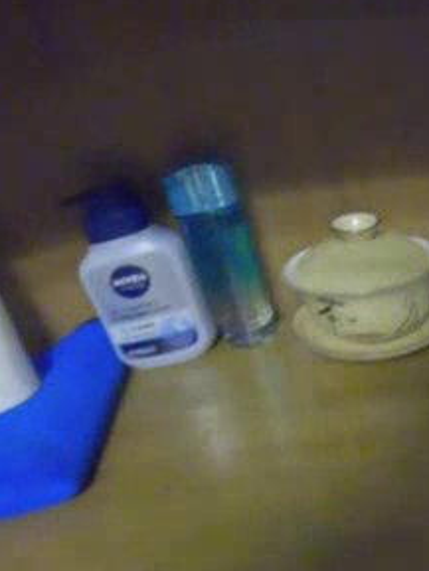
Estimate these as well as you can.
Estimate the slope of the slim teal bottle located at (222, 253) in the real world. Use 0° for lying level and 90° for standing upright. 83 degrees
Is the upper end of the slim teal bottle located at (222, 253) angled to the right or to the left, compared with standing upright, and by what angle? 2 degrees to the left
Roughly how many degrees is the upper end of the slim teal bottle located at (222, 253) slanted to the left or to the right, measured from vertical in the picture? 22 degrees to the left
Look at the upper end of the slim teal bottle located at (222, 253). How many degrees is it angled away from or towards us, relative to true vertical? 7 degrees towards us
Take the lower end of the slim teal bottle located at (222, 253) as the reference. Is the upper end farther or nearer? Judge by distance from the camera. nearer
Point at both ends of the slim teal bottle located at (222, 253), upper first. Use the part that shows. (187, 165) and (258, 343)
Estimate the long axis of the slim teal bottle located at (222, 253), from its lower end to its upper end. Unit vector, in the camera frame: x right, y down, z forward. (-0.30, -0.81, -0.51)
